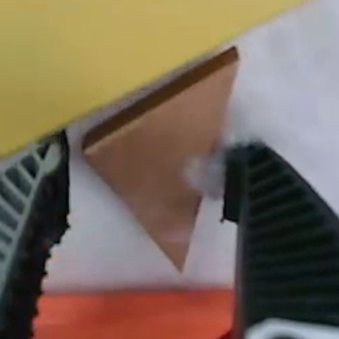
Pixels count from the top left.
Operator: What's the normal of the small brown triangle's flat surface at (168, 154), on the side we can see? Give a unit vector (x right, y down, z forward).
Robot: x=0.17, y=0.59, z=-0.79
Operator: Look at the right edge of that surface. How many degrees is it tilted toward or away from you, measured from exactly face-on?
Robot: Away from me by 12 deg
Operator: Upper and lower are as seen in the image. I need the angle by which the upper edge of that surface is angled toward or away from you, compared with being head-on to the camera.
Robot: Toward me by 36 deg
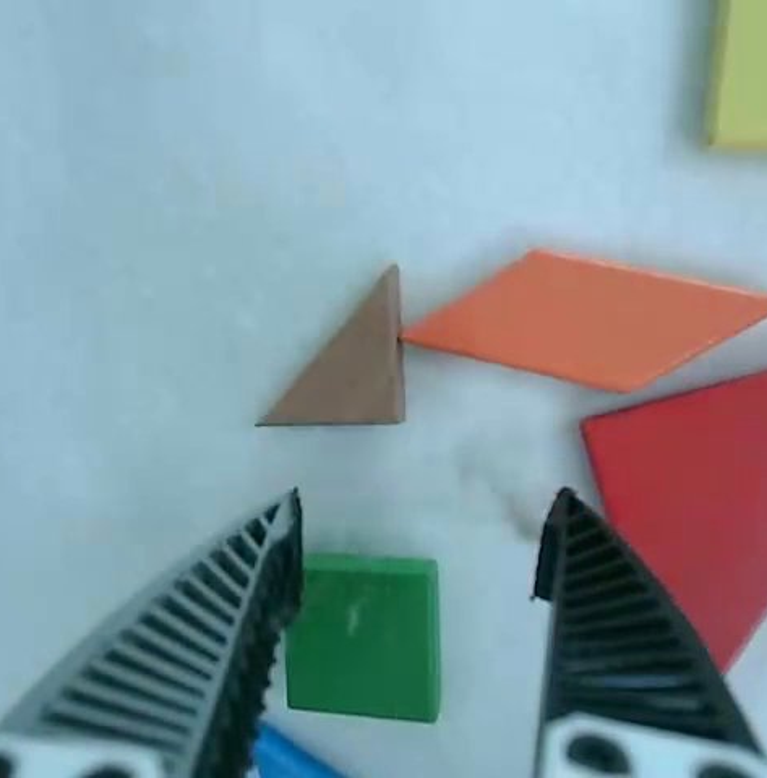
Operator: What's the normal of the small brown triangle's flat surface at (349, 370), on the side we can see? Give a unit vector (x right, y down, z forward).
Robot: x=-0.37, y=-0.05, z=-0.93
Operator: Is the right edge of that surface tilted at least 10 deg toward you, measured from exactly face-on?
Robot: Yes
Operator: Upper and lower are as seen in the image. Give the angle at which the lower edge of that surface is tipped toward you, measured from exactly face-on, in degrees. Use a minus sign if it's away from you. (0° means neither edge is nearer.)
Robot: 5
